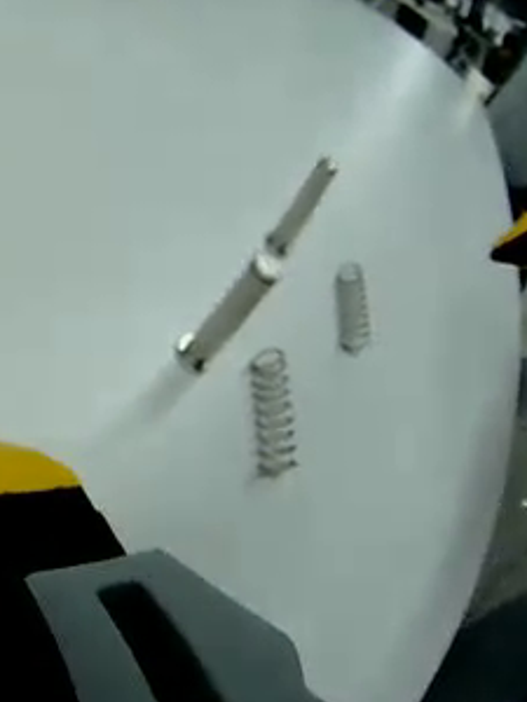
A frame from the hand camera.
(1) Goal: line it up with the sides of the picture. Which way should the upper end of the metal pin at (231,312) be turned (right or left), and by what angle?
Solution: turn it left by 39 deg
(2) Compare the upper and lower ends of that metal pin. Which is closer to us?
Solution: upper
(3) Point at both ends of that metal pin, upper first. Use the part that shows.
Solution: (273,257) and (185,365)
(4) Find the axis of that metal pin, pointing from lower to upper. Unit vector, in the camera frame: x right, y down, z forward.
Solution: [0.55, -0.50, -0.67]
